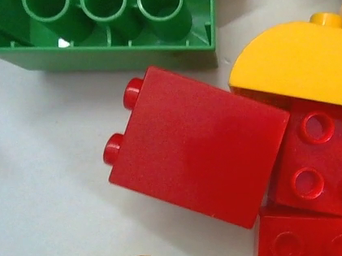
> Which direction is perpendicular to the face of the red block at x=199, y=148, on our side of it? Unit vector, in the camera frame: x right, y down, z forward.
x=-0.20, y=-0.08, z=-0.98
